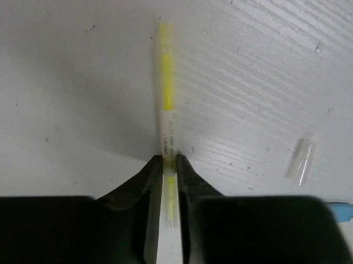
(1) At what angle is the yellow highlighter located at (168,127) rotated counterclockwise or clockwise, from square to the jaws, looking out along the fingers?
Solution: 0 degrees
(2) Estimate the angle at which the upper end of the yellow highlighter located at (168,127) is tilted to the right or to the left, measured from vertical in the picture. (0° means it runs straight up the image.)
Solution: 2 degrees left
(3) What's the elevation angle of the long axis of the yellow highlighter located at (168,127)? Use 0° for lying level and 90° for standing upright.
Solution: 1 degree
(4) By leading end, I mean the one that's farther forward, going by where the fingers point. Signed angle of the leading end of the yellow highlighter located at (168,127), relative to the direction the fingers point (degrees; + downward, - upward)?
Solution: -66
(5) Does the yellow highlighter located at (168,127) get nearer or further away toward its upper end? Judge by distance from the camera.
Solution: nearer
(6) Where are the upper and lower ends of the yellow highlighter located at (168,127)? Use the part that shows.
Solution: (164,22) and (172,228)
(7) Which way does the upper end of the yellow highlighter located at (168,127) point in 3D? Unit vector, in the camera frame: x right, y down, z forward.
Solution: (-0.02, -0.90, -0.44)
